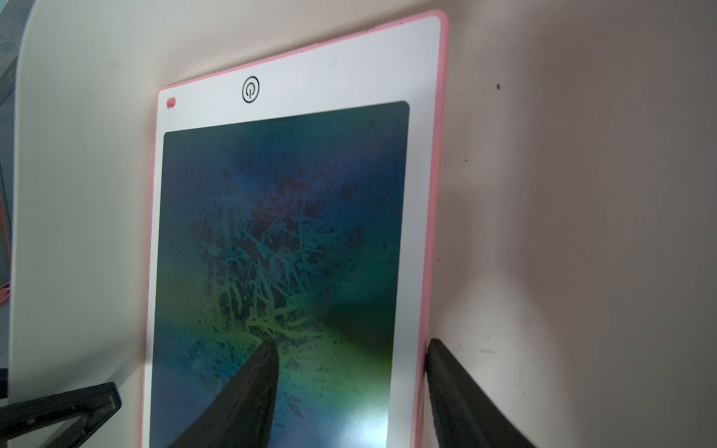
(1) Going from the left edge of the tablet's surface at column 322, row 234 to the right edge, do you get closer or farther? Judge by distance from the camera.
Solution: Closer
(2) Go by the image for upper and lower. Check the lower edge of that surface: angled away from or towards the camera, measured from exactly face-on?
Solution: Away from the camera
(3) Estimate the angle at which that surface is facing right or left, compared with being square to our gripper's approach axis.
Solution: 23° left
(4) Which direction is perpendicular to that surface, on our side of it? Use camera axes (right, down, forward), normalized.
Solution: (-0.36, 0.13, -0.92)
